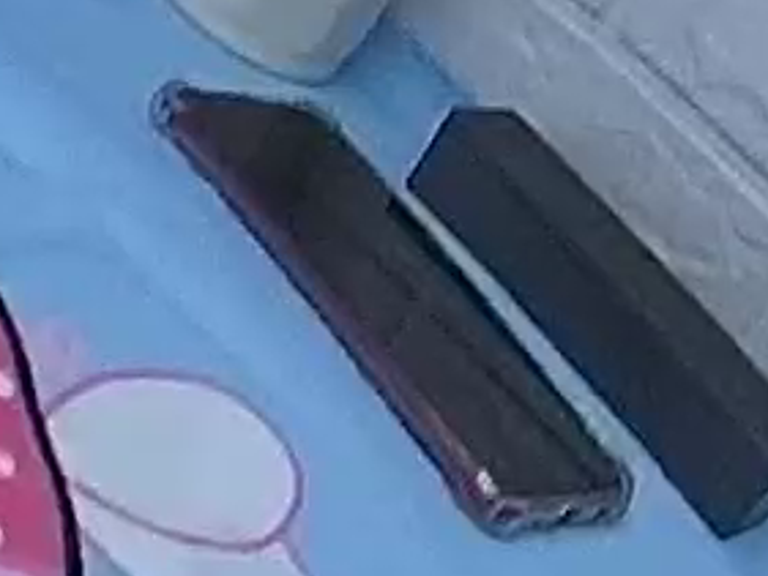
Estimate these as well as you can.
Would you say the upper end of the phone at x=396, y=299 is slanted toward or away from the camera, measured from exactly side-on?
Away

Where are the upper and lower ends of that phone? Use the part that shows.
x=188, y=65 and x=589, y=543

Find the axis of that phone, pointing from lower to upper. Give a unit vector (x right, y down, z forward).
x=-0.61, y=-0.67, z=0.42

